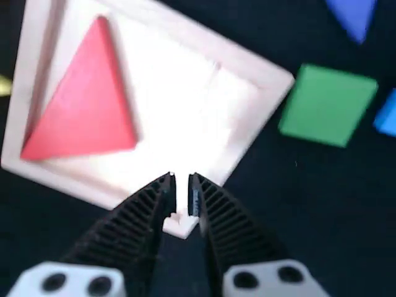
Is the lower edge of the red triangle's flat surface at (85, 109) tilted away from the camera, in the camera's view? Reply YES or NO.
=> YES
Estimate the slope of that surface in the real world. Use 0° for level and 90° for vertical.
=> 1 deg
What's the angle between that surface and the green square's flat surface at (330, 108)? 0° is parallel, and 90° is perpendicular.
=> 2 deg
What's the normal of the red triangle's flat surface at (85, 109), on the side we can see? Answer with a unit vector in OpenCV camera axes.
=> [-0.03, 0.46, -0.89]
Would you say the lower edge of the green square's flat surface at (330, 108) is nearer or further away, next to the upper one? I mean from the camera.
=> Further away
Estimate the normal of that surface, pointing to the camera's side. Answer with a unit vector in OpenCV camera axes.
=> [-0.05, 0.49, -0.87]
